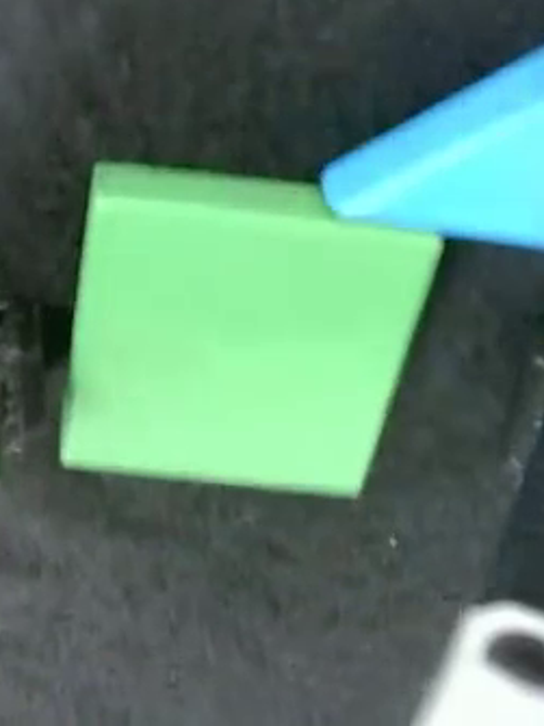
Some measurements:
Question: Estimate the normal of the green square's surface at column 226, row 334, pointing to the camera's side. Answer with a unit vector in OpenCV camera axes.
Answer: (0.09, 0.61, -0.79)

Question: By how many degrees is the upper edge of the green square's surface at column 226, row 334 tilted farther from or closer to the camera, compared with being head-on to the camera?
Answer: 36 deg closer to the camera

